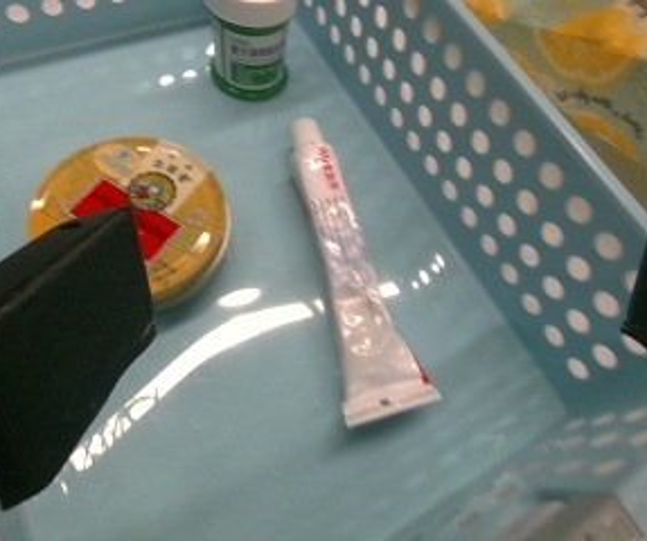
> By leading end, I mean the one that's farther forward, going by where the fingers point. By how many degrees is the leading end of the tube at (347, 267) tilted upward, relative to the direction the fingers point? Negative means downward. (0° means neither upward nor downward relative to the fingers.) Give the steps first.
Ends: upper (301, 118); lower (392, 415)
Axis, lower to upper (right, down, forward): [-0.26, -0.89, 0.37]
Fingers: [0.06, -0.30, 0.95]
Result: 51
